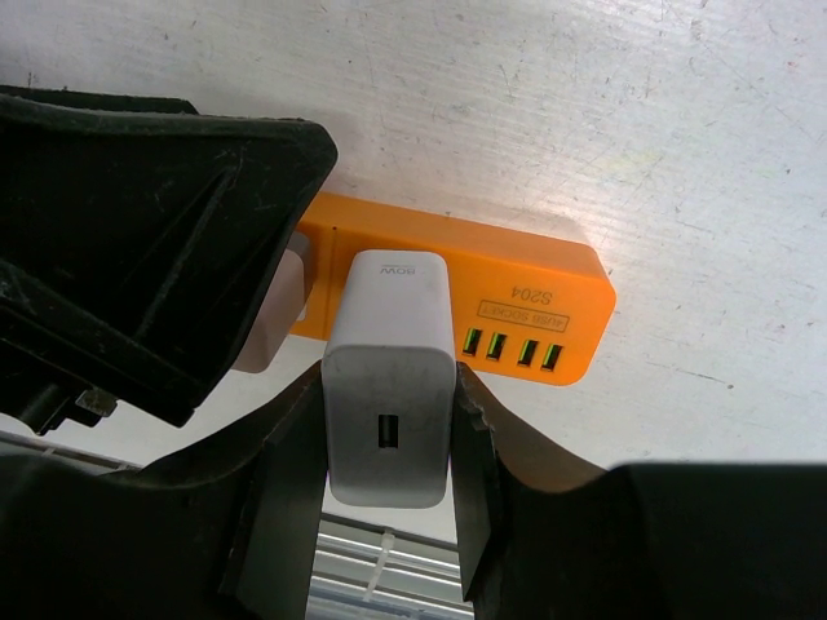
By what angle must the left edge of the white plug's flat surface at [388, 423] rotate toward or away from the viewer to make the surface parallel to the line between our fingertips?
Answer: 0 degrees
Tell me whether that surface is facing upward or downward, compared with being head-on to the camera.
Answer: Downward
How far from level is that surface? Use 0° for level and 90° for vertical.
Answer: 9 degrees
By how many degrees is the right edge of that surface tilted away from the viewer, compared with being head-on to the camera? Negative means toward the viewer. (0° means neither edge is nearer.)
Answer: -3
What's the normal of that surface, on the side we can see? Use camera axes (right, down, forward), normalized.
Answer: (0.00, 0.39, -0.92)
